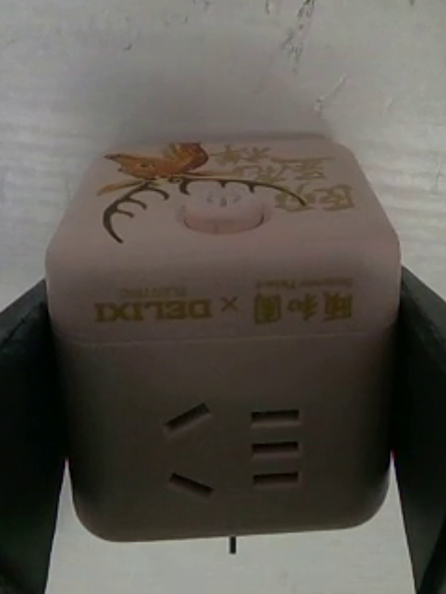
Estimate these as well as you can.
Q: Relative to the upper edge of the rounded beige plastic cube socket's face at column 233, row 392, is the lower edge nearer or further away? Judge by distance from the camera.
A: Further away.
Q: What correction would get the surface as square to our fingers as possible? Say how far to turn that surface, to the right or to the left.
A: Turn it to the left by 4°.
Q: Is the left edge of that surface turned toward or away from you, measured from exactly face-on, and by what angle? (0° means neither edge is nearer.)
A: Toward me by 2°.
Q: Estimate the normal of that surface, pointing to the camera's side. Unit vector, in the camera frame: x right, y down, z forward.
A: x=0.01, y=0.48, z=-0.88
